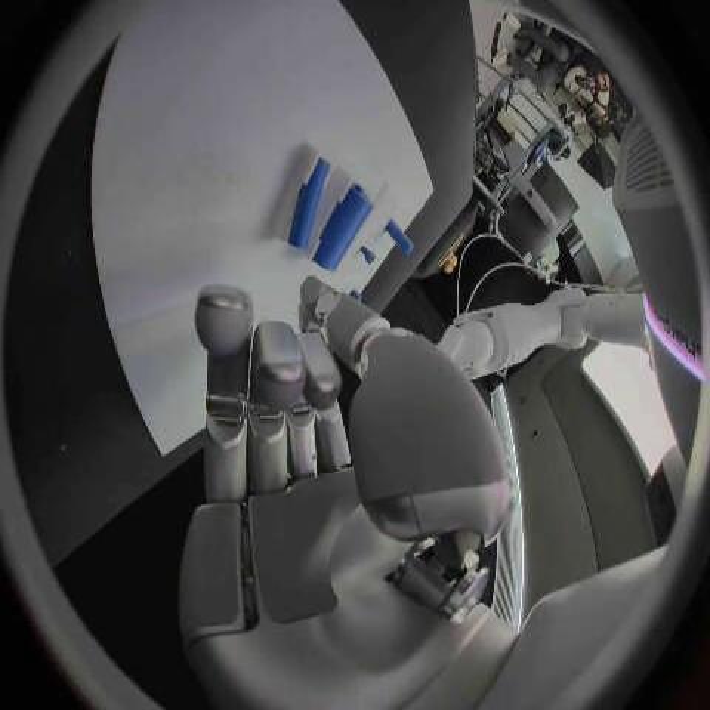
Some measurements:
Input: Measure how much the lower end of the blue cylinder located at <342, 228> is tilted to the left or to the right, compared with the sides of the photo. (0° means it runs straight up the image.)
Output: Left by 29°.
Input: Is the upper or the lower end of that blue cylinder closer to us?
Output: Upper.
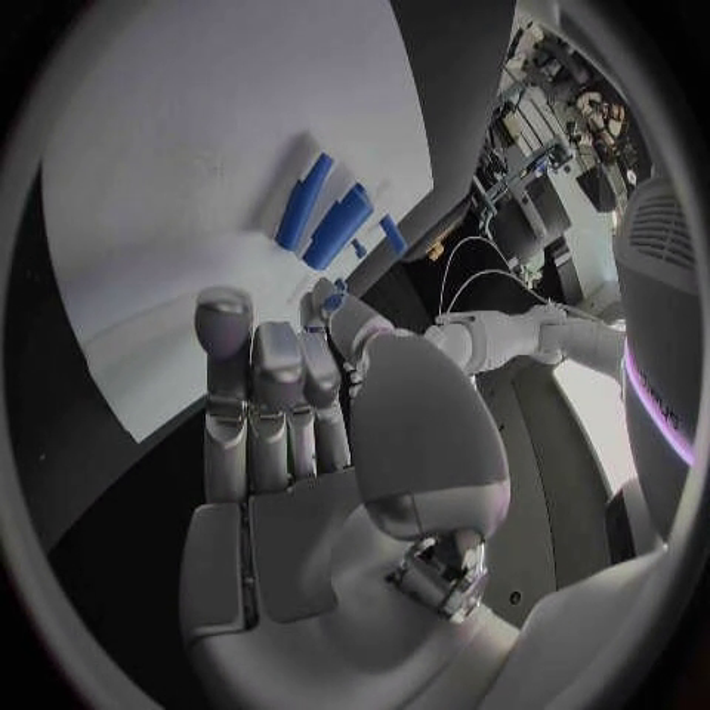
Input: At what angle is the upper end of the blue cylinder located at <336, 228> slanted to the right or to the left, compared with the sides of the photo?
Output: Right by 38°.
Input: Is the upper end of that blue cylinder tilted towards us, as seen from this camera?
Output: Yes.
